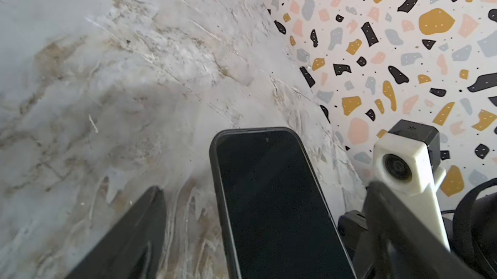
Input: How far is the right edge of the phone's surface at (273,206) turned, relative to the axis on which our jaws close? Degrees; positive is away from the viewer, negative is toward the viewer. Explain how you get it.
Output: Normal (right, down, forward): (0.40, -0.44, -0.80)
Line between the fingertips: (1.00, 0.00, -0.04)
Result: 26
